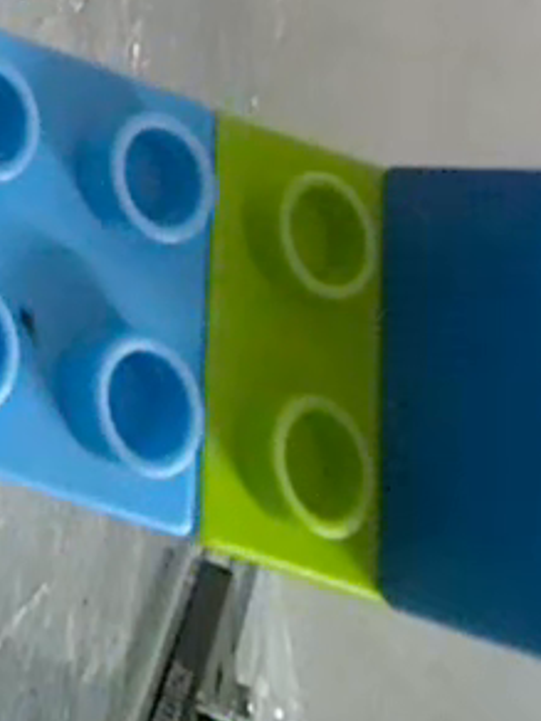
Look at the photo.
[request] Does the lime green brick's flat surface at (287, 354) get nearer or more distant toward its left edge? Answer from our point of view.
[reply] nearer
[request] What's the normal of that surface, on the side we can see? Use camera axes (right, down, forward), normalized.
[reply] [0.55, 0.09, -0.83]
